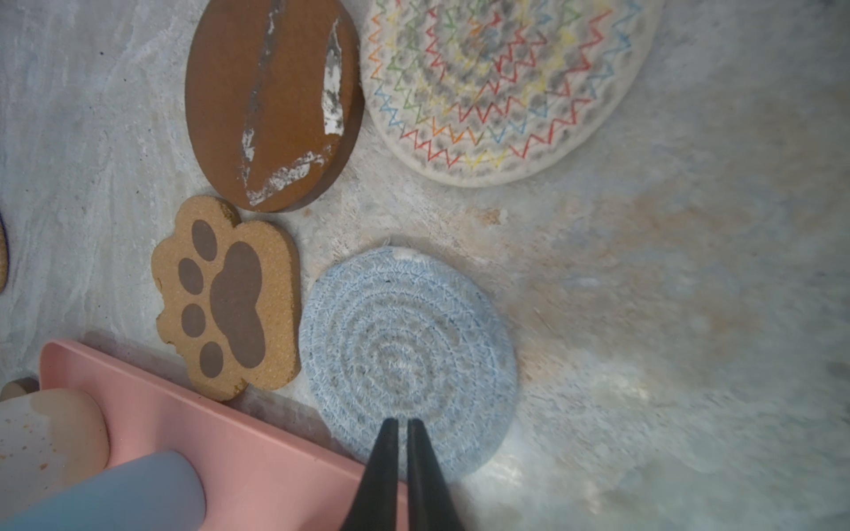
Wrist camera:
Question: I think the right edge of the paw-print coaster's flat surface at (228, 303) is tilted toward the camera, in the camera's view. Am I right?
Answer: yes

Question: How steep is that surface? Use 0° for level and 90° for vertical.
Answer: 2°

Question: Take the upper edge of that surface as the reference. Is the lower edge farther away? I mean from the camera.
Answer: yes

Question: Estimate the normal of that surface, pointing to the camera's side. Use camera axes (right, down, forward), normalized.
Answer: [-0.31, 0.09, -0.95]

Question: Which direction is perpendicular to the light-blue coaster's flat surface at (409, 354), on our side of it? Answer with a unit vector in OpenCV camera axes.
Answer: [-0.38, 0.09, -0.92]

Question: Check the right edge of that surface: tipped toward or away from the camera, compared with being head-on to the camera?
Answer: toward the camera

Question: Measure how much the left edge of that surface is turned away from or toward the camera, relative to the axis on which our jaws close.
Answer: 26° away from the camera

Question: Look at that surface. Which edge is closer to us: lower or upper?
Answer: the upper edge

